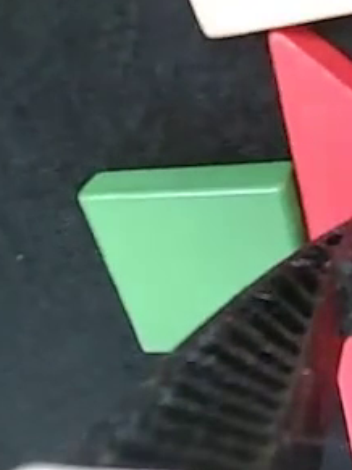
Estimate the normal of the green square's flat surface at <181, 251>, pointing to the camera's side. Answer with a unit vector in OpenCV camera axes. (-0.35, 0.59, -0.73)
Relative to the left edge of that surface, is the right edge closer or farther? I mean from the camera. Closer.
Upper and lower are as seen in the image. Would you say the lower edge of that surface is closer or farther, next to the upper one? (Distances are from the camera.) Farther.
